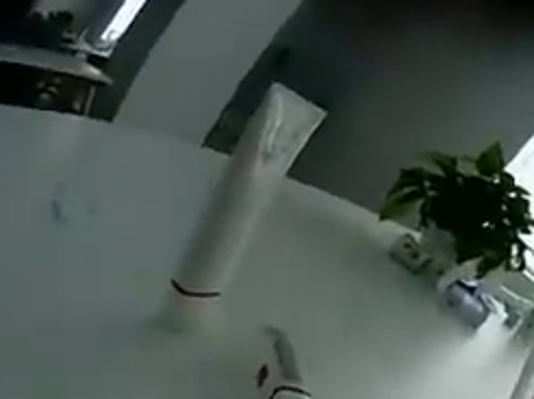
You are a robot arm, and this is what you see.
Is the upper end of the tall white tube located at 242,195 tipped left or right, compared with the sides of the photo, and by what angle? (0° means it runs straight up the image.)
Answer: Right by 28°.
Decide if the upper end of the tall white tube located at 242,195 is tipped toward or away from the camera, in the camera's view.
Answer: Toward.
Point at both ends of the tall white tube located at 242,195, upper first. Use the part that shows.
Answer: 302,94 and 193,301
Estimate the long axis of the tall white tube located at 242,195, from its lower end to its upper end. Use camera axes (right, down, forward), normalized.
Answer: [0.45, -0.88, -0.15]
